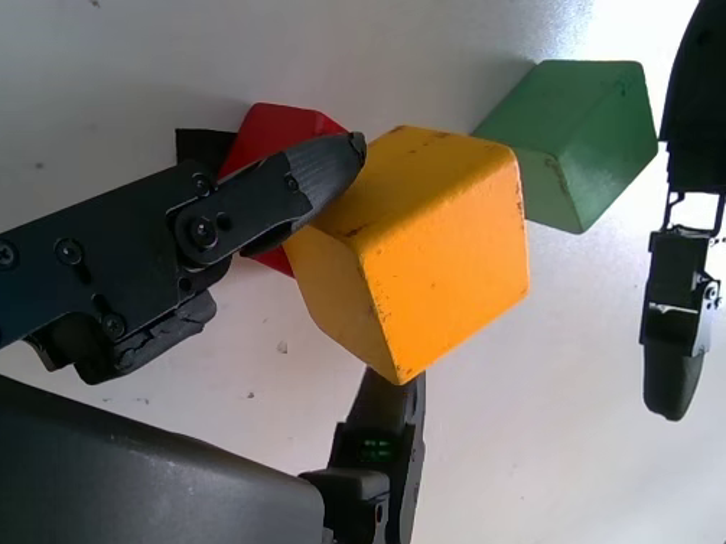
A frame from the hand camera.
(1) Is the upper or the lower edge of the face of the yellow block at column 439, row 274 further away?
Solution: lower
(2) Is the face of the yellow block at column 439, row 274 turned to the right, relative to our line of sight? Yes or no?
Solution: yes
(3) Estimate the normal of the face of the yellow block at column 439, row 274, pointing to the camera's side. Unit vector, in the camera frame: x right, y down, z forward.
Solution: x=0.56, y=0.28, z=-0.78
